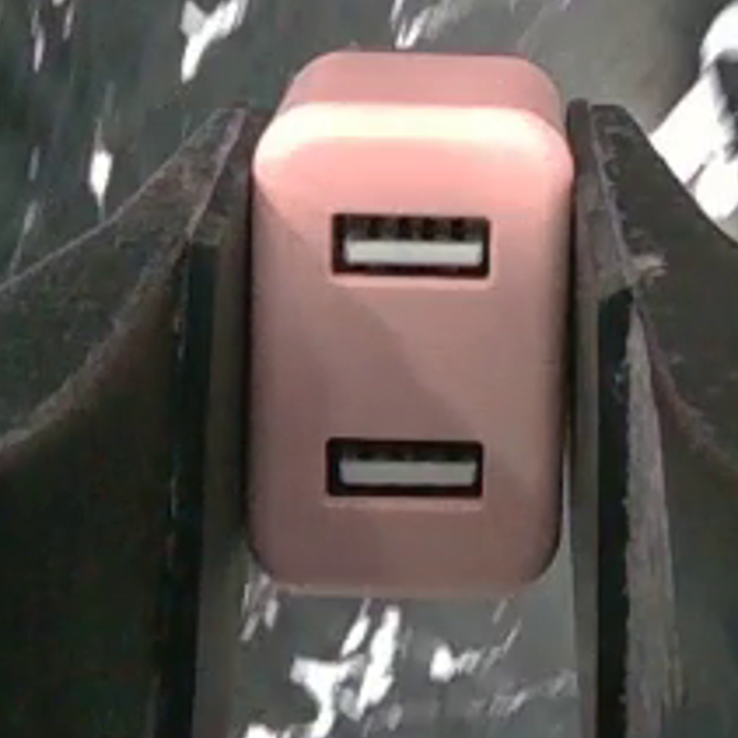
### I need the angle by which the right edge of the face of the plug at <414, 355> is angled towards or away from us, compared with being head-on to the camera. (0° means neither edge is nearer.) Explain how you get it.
Normal (right, down, forward): [-0.10, 0.33, -0.94]
Result: towards us by 4°

